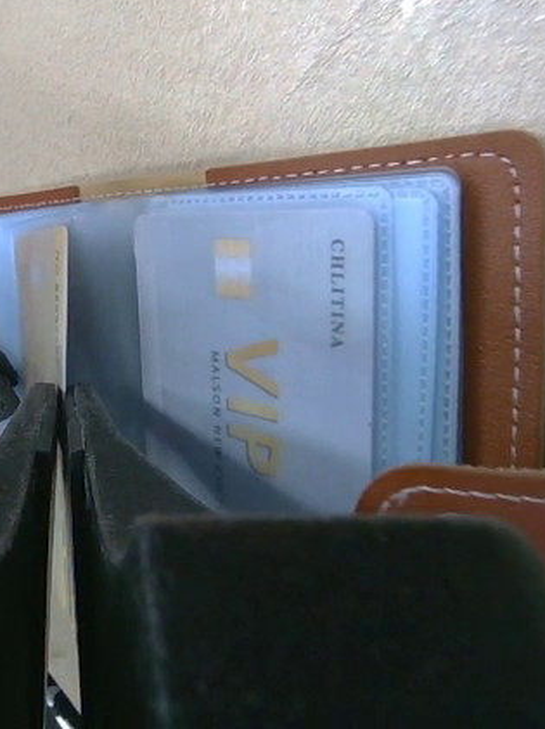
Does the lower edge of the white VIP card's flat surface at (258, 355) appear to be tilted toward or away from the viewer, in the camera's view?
Away
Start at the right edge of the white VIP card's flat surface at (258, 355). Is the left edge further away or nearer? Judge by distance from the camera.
Further away
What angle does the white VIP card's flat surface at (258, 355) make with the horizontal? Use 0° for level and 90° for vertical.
1 degree
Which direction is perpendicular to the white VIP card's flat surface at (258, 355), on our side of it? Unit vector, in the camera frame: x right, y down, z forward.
(-0.56, 0.21, -0.80)
